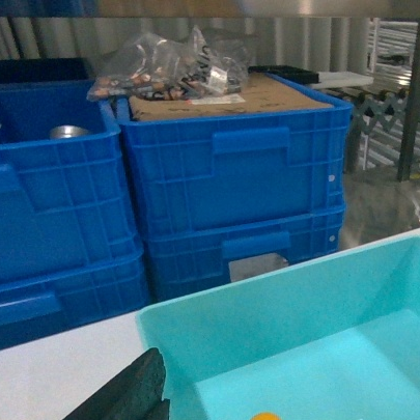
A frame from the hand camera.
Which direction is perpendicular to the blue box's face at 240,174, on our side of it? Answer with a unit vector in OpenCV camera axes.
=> x=0.21, y=0.39, z=-0.89
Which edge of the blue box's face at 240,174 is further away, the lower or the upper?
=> The lower edge
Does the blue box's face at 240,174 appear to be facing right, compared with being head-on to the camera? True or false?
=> True
